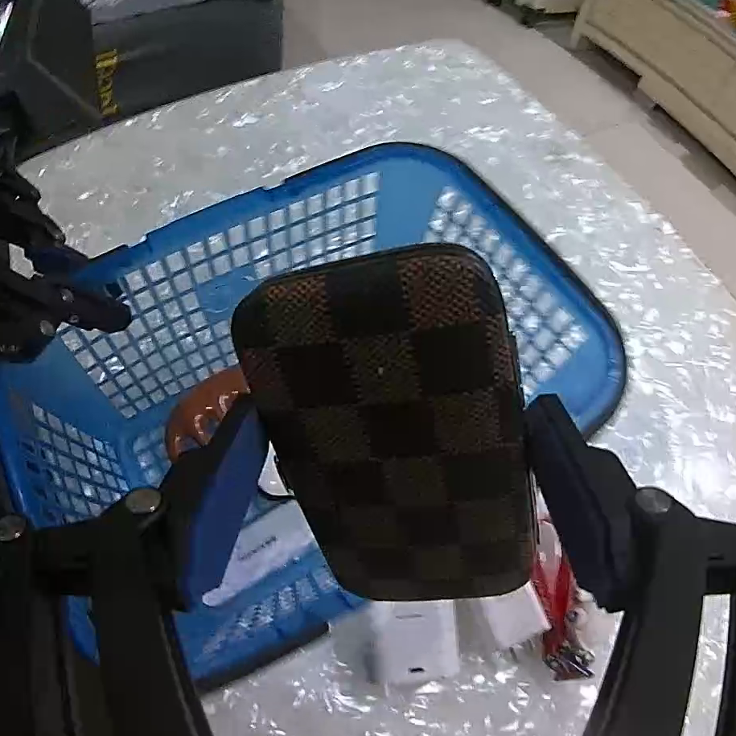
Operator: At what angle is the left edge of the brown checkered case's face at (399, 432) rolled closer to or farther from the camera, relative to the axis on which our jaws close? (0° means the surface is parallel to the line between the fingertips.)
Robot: farther by 9 degrees
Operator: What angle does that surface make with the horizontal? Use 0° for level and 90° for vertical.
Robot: 52 degrees
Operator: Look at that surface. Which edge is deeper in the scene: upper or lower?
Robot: lower
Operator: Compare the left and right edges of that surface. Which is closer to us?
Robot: right
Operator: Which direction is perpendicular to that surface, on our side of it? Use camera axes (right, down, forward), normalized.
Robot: x=-0.22, y=0.42, z=-0.88
